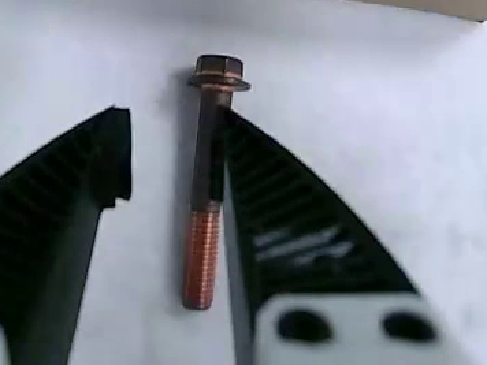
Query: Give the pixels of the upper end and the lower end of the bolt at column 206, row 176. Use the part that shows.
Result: column 214, row 54 and column 197, row 309
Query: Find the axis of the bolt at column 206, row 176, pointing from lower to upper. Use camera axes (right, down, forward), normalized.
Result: (0.07, -1.00, 0.02)
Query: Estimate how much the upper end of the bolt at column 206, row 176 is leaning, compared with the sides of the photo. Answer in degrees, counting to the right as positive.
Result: 4
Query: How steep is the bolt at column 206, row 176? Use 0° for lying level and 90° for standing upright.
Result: 3 deg
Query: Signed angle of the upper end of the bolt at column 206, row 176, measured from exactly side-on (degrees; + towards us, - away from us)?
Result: -2
